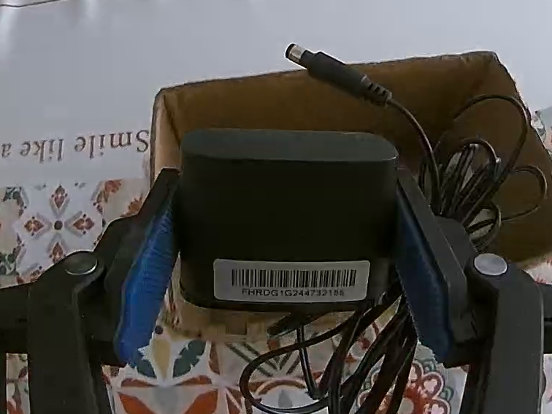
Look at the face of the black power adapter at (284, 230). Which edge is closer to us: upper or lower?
The upper edge.

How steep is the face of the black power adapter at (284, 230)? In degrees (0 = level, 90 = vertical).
33°.

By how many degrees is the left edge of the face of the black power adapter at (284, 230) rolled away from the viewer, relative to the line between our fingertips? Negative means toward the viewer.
0

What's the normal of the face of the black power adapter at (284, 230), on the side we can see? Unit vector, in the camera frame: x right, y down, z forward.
(-0.01, 0.24, -0.97)

